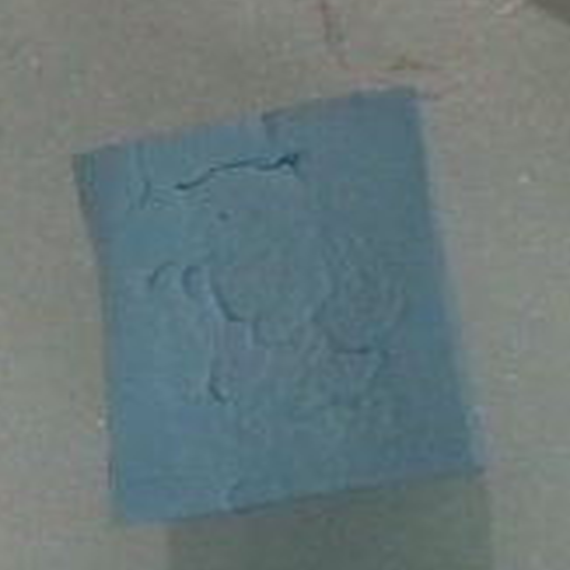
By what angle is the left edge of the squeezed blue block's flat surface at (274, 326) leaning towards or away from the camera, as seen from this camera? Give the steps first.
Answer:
Normal (right, down, forward): x=-0.12, y=-0.16, z=-0.98
Result: Away by 8°.
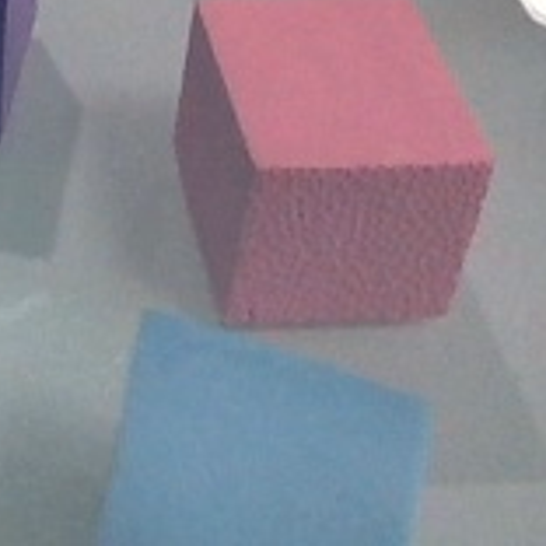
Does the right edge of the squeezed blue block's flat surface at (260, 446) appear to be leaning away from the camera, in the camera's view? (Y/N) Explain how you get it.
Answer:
Normal (right, down, forward): x=0.13, y=-0.63, z=-0.77
Result: Y
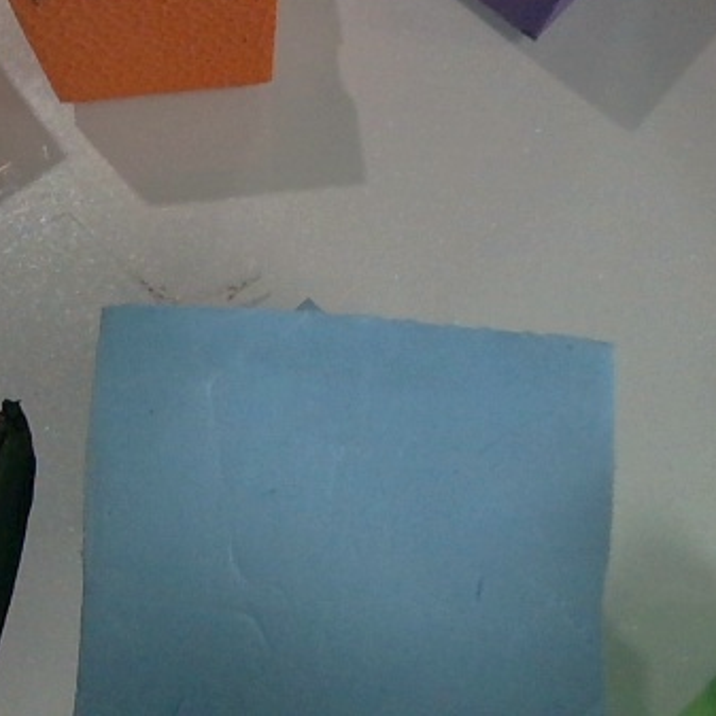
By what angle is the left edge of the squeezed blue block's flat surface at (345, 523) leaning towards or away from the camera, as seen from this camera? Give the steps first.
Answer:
Normal (right, down, forward): x=0.12, y=-0.16, z=-0.98
Result: Towards by 6°.
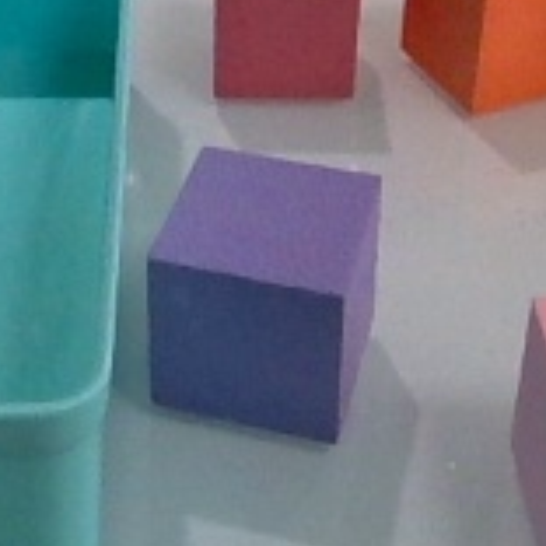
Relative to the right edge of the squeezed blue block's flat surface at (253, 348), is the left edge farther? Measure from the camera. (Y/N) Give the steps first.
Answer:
Normal (right, down, forward): x=-0.23, y=0.66, z=-0.72
Result: Y
